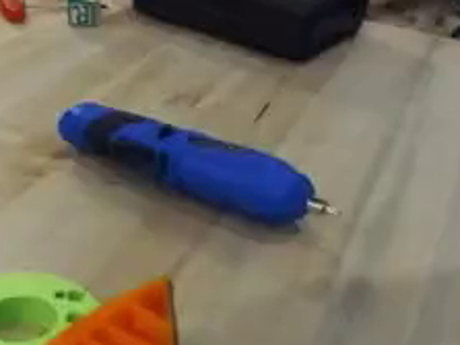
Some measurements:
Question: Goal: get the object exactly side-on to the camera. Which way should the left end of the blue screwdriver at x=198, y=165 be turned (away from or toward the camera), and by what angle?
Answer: turn it toward the camera by 27°

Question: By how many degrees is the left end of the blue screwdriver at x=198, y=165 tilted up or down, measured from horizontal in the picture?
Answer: up by 19°

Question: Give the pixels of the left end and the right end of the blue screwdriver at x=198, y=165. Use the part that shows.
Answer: x=60, y=117 and x=335, y=213

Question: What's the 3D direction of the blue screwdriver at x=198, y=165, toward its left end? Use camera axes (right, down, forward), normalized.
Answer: x=-0.87, y=-0.30, z=0.40

